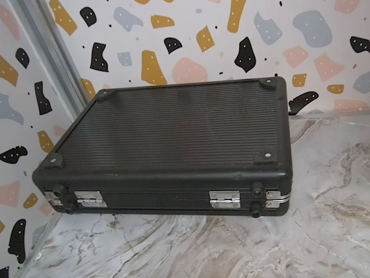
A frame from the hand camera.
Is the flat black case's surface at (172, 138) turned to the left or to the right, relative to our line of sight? Left
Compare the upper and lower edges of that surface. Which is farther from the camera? Upper
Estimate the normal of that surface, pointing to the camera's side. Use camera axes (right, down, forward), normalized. [-0.21, -0.82, -0.52]
